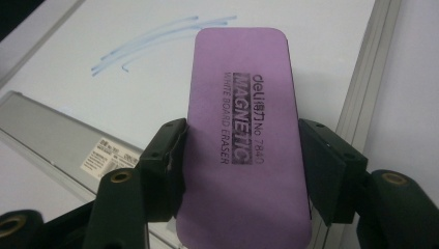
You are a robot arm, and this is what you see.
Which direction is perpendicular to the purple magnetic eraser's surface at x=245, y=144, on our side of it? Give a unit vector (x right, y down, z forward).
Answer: x=-0.06, y=-0.38, z=-0.92
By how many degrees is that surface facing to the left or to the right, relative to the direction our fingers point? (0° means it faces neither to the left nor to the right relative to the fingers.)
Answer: left by 5 degrees
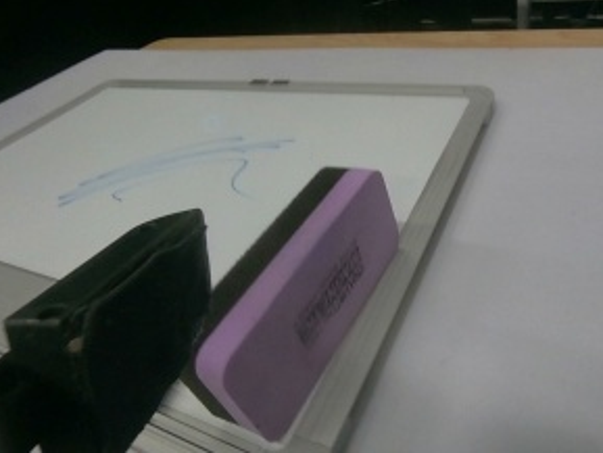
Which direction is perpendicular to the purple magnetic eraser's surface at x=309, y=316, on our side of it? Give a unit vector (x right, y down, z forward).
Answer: x=0.76, y=0.11, z=-0.64
